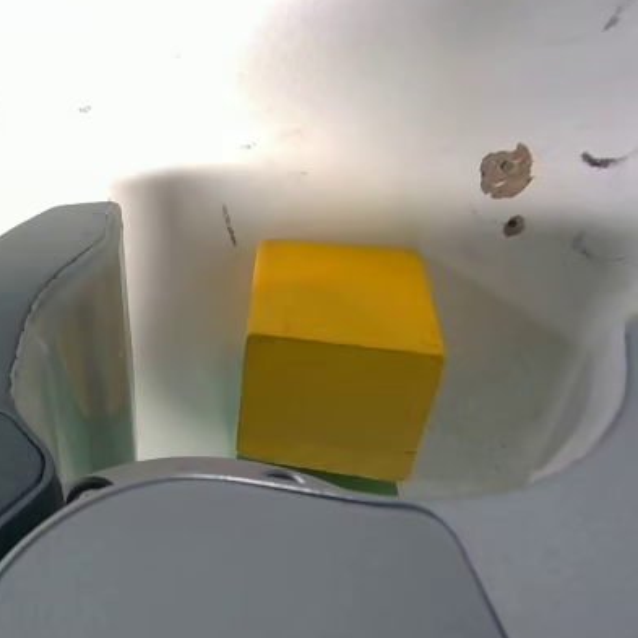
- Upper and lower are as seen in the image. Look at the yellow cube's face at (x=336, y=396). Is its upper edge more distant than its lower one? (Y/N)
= N
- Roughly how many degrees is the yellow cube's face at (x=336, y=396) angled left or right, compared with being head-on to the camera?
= right by 2°
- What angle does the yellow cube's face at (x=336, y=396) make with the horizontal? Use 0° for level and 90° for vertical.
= 6°
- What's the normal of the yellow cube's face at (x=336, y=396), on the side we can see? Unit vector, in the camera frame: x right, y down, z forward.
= (0.02, 0.52, -0.85)
